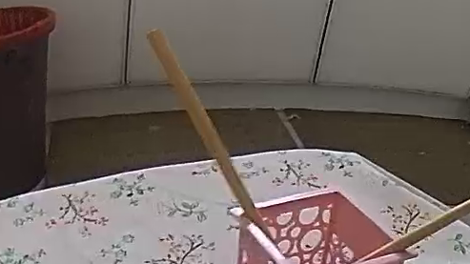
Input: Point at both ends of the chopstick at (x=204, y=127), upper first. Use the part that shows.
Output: (x=151, y=30) and (x=258, y=225)
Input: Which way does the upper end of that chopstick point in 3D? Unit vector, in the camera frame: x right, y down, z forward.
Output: [-0.46, -0.88, -0.13]
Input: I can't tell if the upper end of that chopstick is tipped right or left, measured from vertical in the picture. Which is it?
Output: left
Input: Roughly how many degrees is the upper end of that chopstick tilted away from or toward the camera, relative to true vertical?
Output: 18 degrees away
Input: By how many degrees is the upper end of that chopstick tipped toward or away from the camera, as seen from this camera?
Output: 6 degrees toward
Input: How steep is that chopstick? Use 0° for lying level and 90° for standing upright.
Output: 53 degrees
